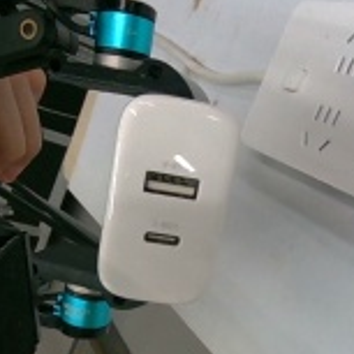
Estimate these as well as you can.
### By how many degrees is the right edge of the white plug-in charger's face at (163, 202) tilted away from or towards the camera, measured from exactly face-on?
6° towards

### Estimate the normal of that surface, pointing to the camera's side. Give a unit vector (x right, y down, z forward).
x=-0.08, y=0.06, z=-1.00

